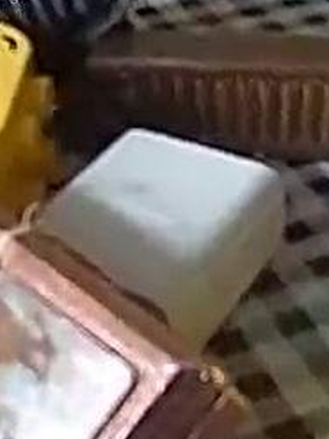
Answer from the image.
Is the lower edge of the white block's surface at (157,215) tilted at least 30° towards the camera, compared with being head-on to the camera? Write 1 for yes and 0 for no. 1
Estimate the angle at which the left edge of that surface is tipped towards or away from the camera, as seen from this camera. 1° away
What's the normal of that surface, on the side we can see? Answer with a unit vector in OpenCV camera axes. [-0.01, -0.80, -0.60]
